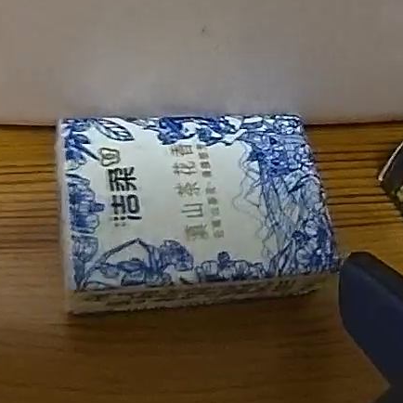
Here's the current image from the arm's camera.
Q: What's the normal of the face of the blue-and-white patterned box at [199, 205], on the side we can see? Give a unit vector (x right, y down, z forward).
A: (0.17, -0.51, -0.84)
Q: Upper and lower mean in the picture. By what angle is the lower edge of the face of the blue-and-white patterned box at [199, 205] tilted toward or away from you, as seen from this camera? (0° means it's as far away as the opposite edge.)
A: 31° toward.
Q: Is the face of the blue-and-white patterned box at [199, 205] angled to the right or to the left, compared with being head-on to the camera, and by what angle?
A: 11° right.
